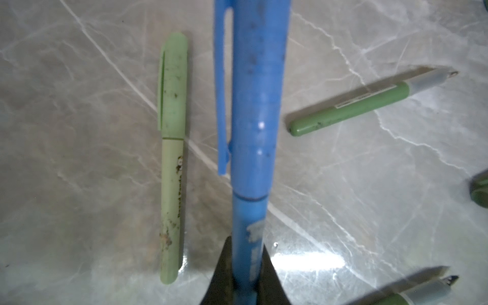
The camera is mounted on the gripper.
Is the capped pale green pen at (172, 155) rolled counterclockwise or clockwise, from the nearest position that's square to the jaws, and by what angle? 0°.
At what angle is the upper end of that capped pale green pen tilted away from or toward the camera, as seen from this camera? 3° toward the camera.
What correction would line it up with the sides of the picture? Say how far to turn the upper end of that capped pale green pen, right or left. 0°.
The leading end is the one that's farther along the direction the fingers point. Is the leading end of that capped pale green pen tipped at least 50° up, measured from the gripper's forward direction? Yep.
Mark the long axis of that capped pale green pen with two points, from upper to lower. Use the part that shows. (172, 30) and (173, 283)
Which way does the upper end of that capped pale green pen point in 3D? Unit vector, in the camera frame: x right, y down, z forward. (0.00, -1.00, -0.02)
